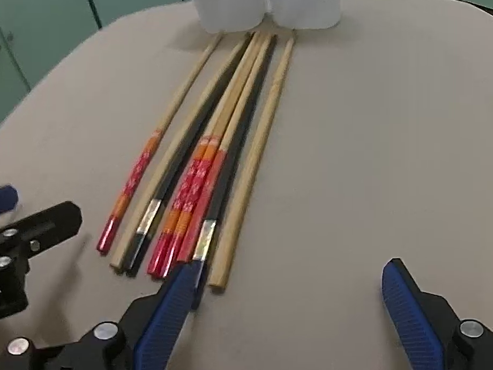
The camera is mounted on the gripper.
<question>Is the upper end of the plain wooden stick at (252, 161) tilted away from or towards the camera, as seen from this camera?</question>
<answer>away</answer>
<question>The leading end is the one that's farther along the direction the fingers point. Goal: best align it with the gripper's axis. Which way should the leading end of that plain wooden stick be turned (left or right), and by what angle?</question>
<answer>turn it left by 11 deg</answer>
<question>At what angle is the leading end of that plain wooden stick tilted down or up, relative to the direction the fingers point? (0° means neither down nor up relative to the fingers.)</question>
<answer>up by 35 deg</answer>
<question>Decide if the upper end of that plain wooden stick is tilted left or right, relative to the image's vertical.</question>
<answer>right</answer>
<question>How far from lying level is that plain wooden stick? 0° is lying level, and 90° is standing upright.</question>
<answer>0 deg</answer>
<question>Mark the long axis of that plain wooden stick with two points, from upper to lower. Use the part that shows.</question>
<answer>(295, 33) and (213, 290)</answer>
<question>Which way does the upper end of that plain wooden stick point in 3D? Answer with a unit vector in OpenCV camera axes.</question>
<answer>x=0.24, y=-0.77, z=0.59</answer>
